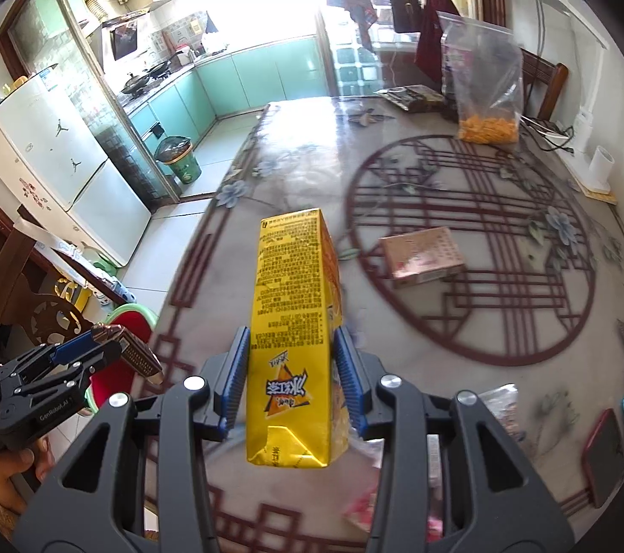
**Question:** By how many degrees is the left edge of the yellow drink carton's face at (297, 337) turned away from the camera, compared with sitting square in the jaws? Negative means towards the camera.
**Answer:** 17

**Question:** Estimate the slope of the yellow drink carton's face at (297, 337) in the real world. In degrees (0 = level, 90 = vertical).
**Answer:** 4°

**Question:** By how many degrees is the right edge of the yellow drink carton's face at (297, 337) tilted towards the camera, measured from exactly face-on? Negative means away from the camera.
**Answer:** 17

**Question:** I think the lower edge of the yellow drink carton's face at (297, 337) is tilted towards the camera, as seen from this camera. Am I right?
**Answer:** Yes

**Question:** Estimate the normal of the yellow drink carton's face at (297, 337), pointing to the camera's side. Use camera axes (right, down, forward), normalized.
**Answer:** x=-0.23, y=-0.50, z=-0.84

